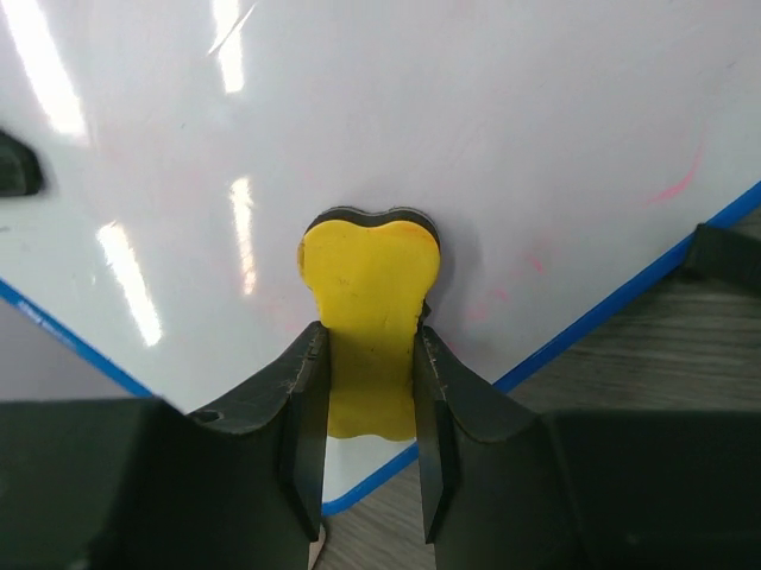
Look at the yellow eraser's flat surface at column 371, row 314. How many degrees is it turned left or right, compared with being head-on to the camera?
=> 3° left
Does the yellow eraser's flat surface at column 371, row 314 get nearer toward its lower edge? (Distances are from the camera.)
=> No
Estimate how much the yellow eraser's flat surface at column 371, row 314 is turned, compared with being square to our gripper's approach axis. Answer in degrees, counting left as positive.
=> 1
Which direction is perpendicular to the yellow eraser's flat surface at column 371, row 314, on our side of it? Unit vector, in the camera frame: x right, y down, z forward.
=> [-0.02, 0.31, -0.95]
